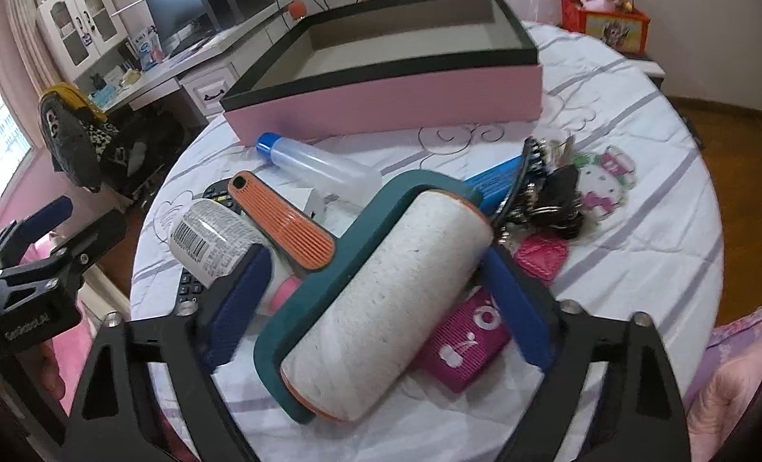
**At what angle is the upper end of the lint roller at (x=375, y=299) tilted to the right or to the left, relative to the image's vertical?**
39 deg right

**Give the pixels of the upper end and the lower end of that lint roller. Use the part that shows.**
(x=463, y=180) and (x=278, y=407)

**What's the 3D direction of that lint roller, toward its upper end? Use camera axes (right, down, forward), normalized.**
[0.61, -0.77, 0.19]

